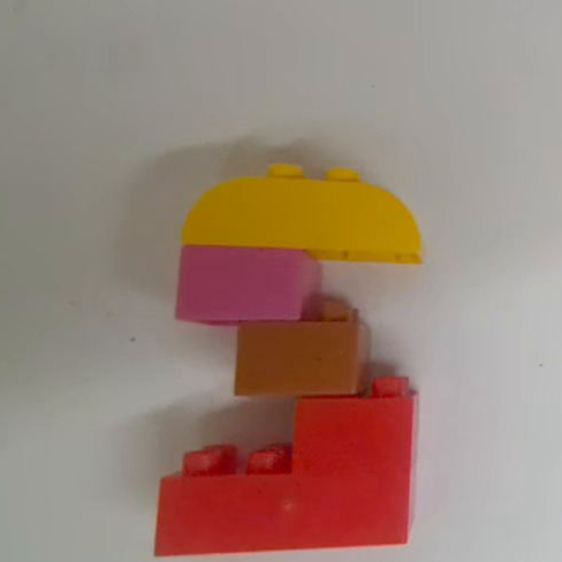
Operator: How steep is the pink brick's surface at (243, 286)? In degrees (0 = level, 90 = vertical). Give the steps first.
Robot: Normal (right, down, forward): x=-0.20, y=-0.10, z=-0.97
Up: x=-0.21, y=-0.10, z=-0.97
Result: 0 deg.
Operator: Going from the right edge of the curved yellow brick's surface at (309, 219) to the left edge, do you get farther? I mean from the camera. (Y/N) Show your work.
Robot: Normal (right, down, forward): x=-0.18, y=-0.12, z=-0.98
Result: Y
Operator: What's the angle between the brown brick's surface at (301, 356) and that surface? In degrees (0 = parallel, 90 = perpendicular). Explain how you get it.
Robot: Normal (right, down, forward): x=-0.21, y=-0.11, z=-0.97
Other normal: x=-0.18, y=-0.12, z=-0.98
Result: 2 deg.
